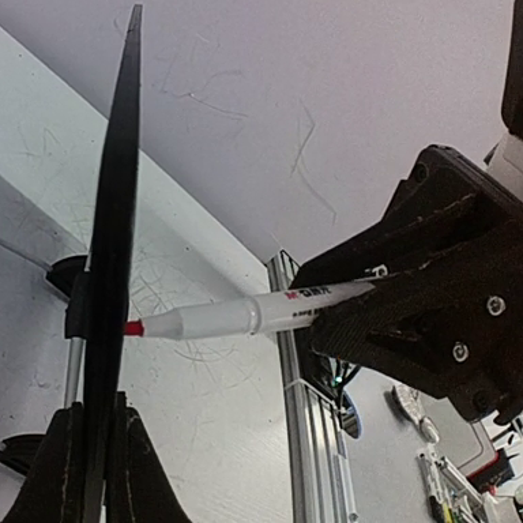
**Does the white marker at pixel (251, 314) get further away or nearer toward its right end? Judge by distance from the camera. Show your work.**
Ends: right (374, 289); left (127, 333)
Axis, left to right (right, down, forward): (0.84, -0.10, 0.53)
Result: further away

